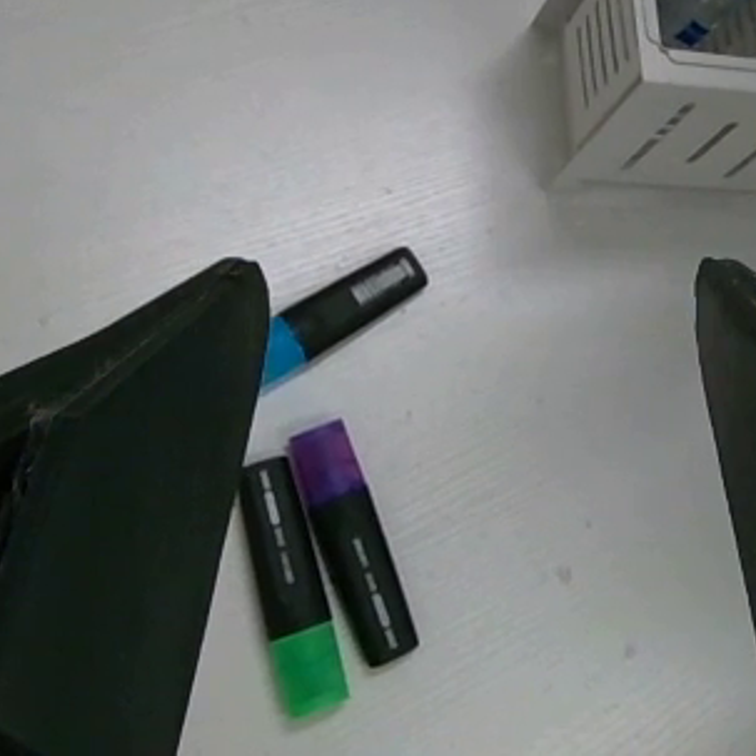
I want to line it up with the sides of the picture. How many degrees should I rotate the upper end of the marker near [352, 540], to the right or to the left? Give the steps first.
Ends: upper [314, 429]; lower [393, 659]
Result: Turn it to the right by 19 degrees

